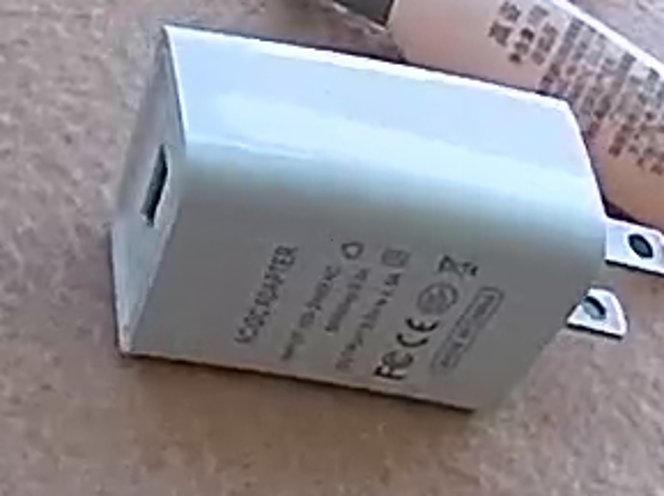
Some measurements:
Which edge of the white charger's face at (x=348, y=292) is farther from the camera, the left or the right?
right
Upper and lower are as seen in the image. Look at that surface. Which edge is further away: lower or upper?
lower
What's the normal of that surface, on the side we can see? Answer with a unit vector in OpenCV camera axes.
[0.10, 0.77, -0.63]
